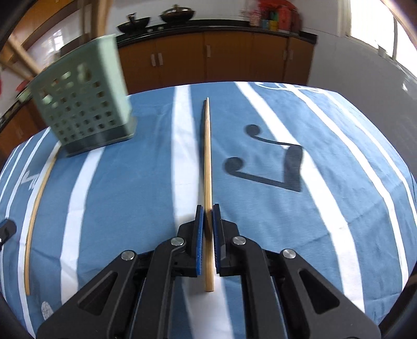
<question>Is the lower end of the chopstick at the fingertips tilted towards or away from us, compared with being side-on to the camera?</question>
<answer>towards</answer>
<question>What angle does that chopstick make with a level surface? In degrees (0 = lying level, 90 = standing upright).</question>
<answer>1°</answer>
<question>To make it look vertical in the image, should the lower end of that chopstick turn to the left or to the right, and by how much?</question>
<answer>turn it left by 1°</answer>
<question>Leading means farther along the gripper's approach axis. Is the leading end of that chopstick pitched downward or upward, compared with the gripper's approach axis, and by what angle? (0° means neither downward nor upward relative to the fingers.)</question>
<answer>up by 37°</answer>
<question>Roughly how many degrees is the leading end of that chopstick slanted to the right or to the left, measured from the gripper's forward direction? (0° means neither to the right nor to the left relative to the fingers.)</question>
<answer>left by 1°</answer>
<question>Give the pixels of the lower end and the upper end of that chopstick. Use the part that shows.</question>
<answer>(209, 291) and (207, 97)</answer>
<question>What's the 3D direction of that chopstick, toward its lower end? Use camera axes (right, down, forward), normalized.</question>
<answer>(0.01, 0.78, -0.62)</answer>
